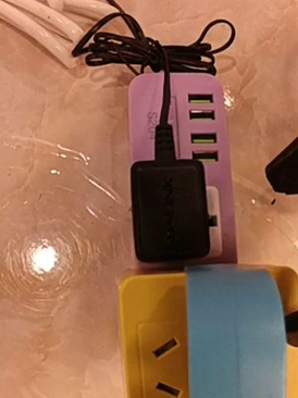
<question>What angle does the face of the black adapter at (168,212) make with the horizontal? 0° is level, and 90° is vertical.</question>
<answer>5 degrees</answer>
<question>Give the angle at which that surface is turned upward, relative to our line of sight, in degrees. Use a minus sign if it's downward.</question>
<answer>5</answer>
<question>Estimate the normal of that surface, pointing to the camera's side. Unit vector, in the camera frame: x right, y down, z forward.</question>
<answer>[-0.01, -0.12, -0.99]</answer>
